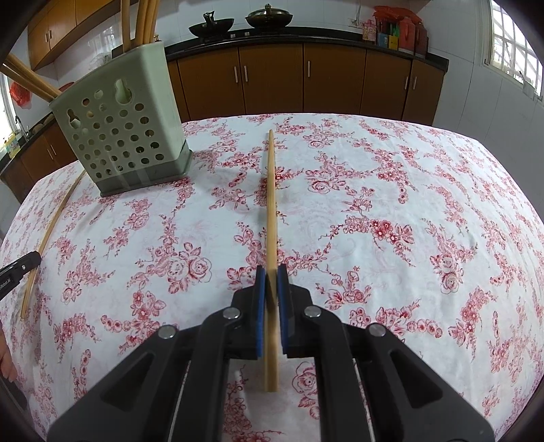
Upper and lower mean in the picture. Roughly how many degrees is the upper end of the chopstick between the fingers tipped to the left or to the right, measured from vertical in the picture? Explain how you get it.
Ends: upper (271, 130); lower (272, 391)
Result: 0°
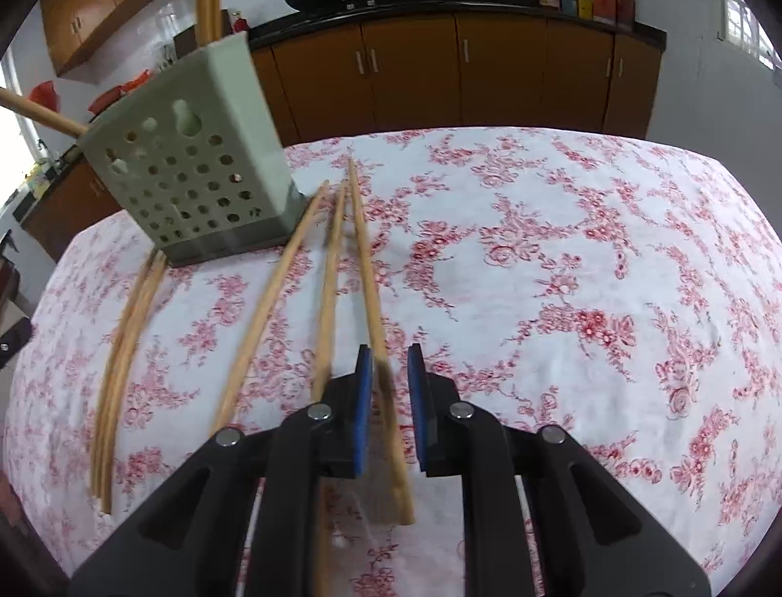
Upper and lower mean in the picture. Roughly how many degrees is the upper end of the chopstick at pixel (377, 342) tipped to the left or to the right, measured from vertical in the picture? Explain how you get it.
Ends: upper (352, 157); lower (408, 524)
Result: to the left by 9°
